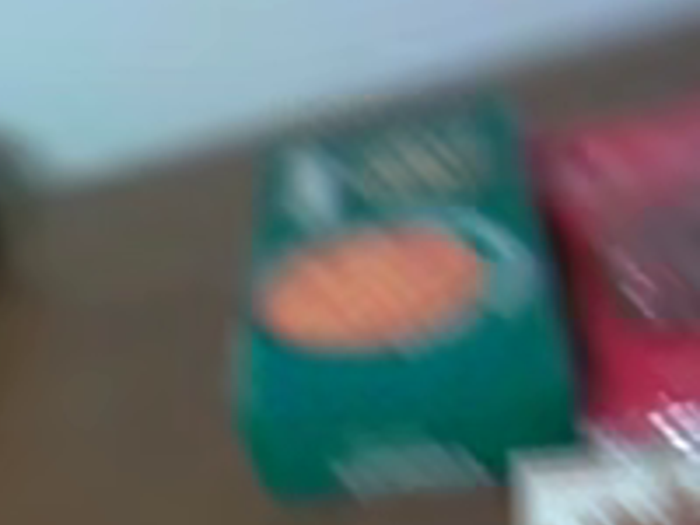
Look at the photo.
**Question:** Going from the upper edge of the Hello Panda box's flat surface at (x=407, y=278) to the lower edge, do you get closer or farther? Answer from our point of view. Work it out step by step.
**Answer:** Normal (right, down, forward): [-0.23, -0.80, -0.55]
Result: closer

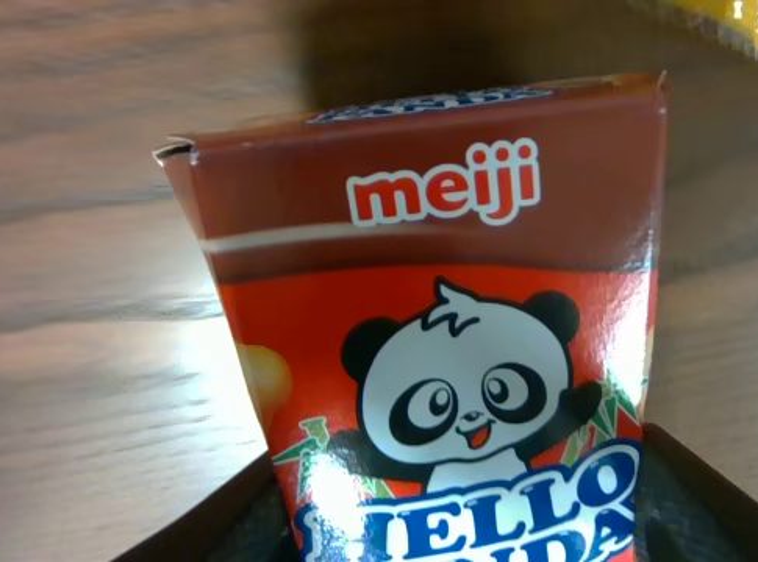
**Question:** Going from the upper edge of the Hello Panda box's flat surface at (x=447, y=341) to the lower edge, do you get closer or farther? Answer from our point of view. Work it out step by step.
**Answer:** Normal (right, down, forward): [-0.08, 0.27, -0.96]
Result: farther

